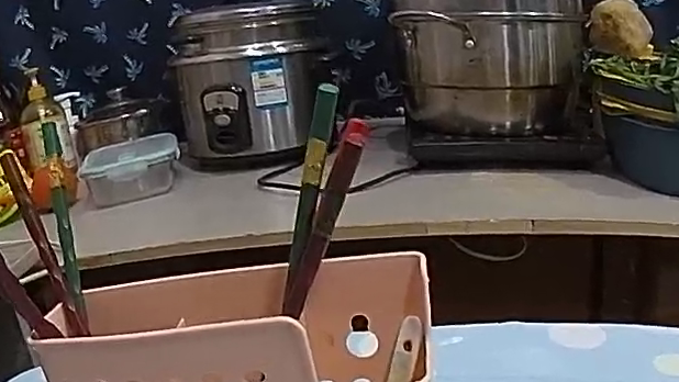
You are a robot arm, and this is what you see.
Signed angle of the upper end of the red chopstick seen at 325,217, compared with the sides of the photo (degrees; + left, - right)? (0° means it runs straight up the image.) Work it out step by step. Ends: upper 363,119; lower 289,317
Result: -20
